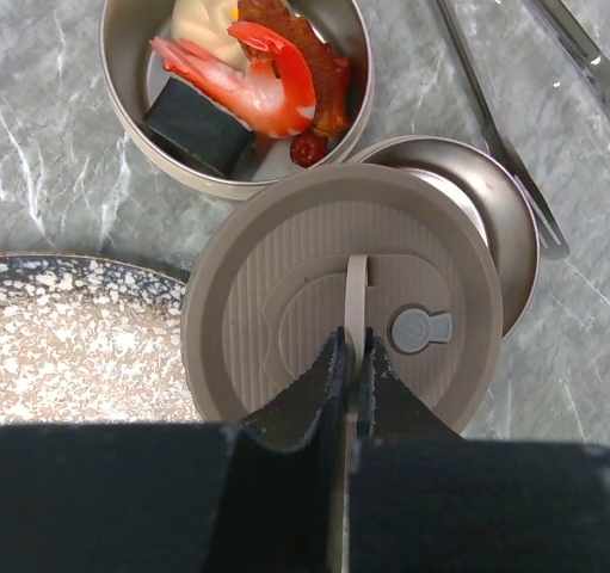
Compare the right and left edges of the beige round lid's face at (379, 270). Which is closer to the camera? The left edge.
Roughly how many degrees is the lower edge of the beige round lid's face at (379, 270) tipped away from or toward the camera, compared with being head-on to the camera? 3 deg toward the camera.
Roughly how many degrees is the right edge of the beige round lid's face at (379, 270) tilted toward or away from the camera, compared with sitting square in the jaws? 16 deg away from the camera.
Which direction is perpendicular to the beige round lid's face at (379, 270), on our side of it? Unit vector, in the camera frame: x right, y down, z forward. [0.12, -0.01, -0.99]
